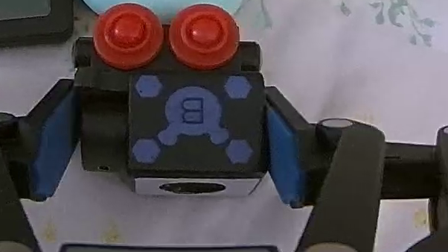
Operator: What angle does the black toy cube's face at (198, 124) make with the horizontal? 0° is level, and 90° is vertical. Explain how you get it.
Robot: Normal (right, down, forward): [0.10, -0.23, -0.97]
Up: [0.13, -0.33, -0.94]
Result: 6 degrees
